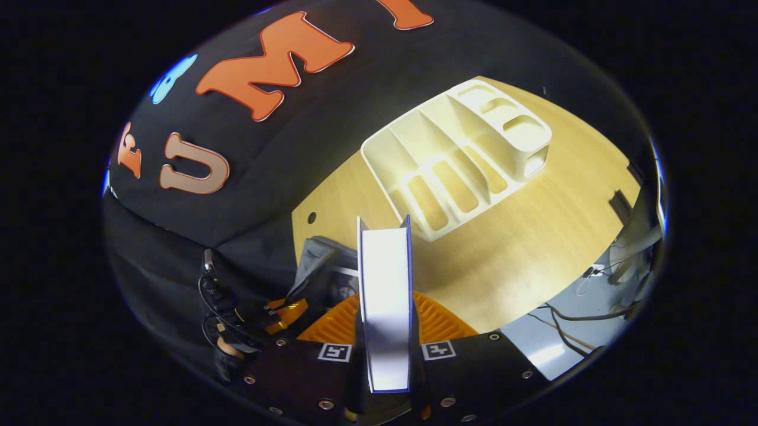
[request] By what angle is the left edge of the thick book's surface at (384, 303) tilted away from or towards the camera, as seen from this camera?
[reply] 2 deg away.
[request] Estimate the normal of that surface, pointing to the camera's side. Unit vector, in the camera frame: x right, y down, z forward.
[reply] x=-0.05, y=-0.32, z=-0.94
